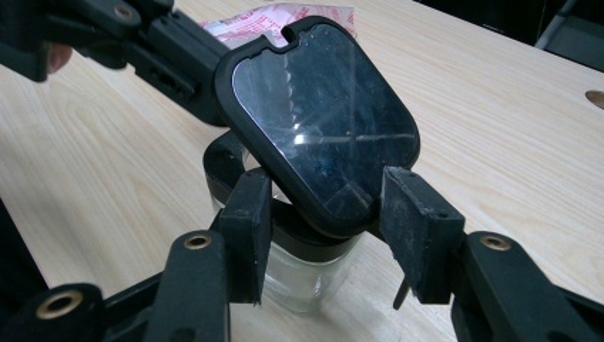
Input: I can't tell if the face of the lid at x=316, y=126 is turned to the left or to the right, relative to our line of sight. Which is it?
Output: Right.
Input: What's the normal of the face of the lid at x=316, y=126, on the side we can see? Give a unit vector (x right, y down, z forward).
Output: x=0.43, y=-0.20, z=-0.88
